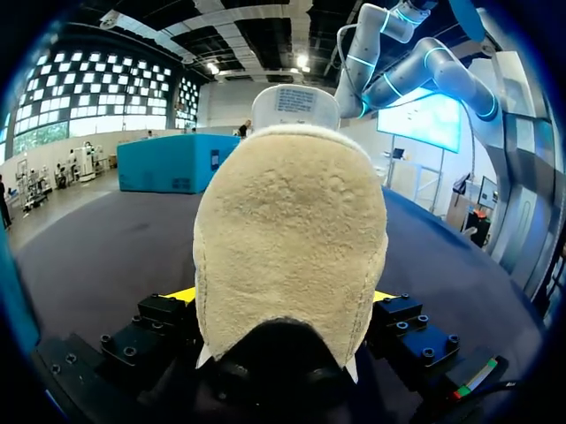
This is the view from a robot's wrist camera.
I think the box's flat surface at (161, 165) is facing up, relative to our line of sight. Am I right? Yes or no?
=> No
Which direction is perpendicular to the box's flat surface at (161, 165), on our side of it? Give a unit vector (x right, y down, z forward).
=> (-0.06, 0.36, -0.93)
